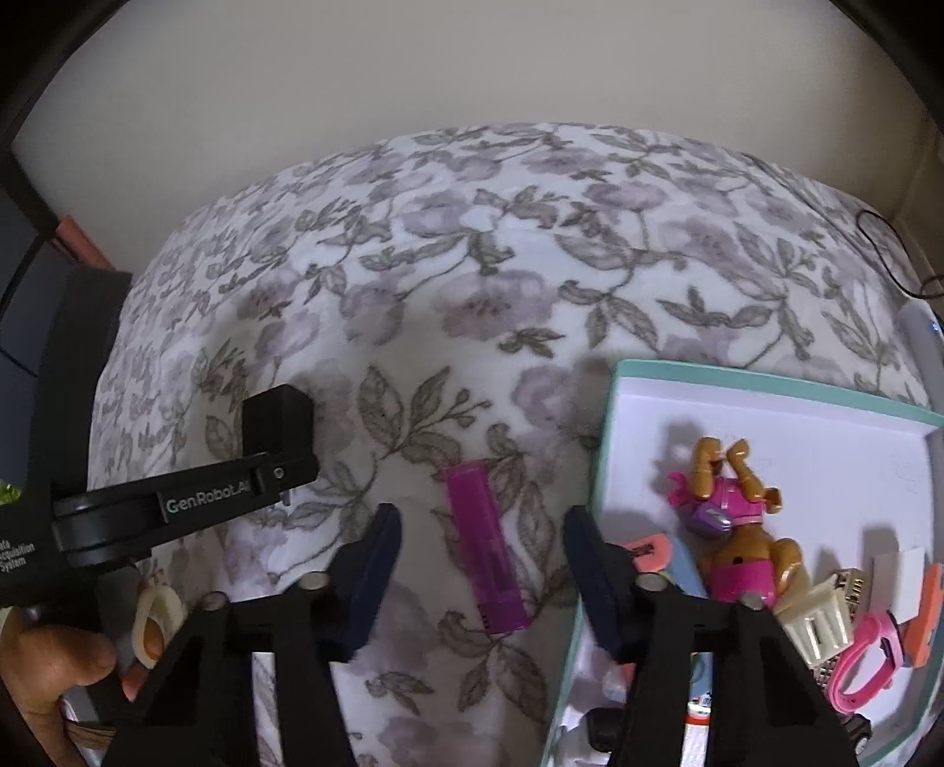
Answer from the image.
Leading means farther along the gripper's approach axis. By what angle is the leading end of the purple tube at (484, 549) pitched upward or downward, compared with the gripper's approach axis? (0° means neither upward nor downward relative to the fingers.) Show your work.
Ends: upper (460, 463); lower (509, 633)
Axis, lower to upper (right, down, forward): [-0.25, -0.82, 0.51]
Fingers: [0.02, -0.17, 0.99]
Result: 49° up
